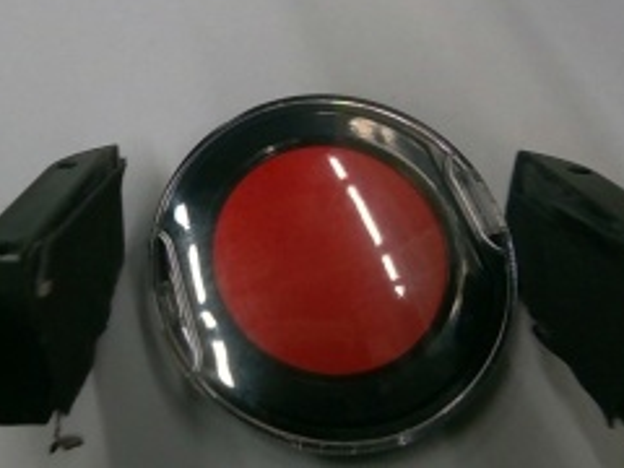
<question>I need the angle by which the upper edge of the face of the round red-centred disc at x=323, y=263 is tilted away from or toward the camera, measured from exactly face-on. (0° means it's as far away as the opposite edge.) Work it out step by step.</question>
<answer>Normal (right, down, forward): [0.08, -0.32, -0.94]
Result: 16 degrees away from the camera</answer>
